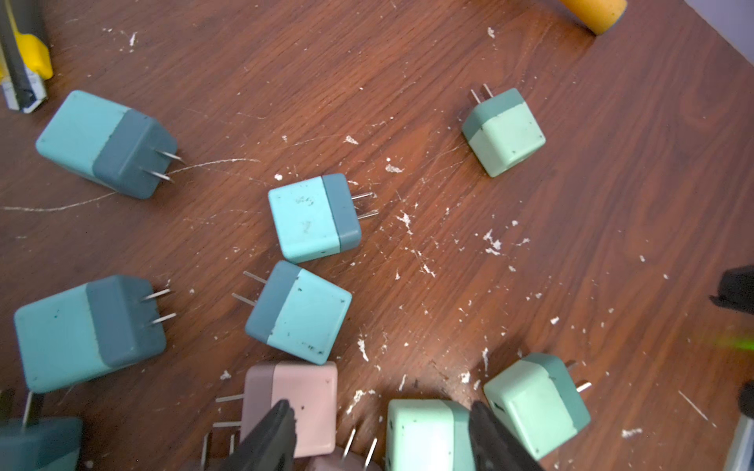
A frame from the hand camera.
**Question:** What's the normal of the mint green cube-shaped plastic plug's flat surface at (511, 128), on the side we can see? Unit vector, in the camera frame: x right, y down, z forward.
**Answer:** (0.14, -0.22, -0.97)

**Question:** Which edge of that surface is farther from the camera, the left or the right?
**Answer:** right

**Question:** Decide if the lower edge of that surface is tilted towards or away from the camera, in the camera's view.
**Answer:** towards

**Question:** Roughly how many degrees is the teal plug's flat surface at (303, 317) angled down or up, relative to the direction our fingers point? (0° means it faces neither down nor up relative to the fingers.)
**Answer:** 36 deg up

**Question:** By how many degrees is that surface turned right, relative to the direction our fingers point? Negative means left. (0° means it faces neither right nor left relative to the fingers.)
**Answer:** 15

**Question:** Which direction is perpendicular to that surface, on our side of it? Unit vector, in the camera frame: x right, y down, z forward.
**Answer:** (0.21, -0.23, -0.95)

